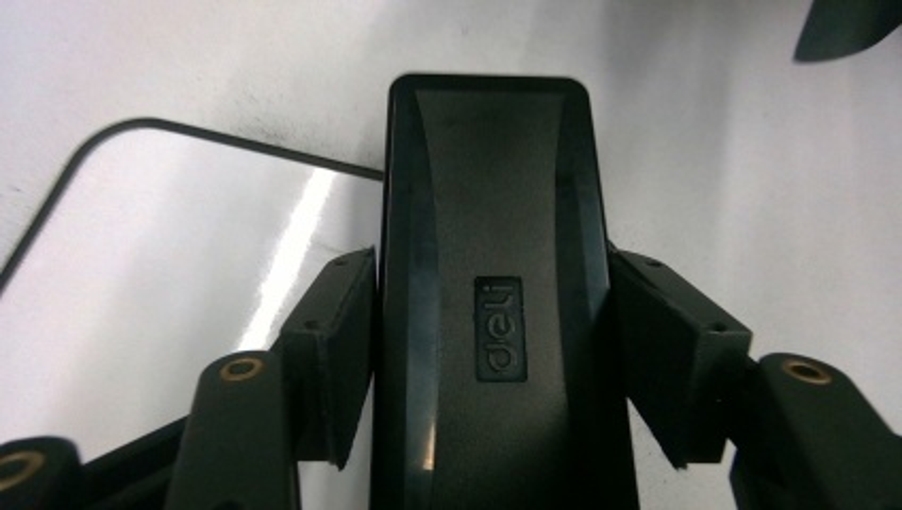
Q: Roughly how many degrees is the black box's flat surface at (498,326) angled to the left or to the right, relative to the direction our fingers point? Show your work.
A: Normal (right, down, forward): (0.07, -0.35, -0.94)
Fingers: (0.00, -0.30, 0.95)
Result: 5° right
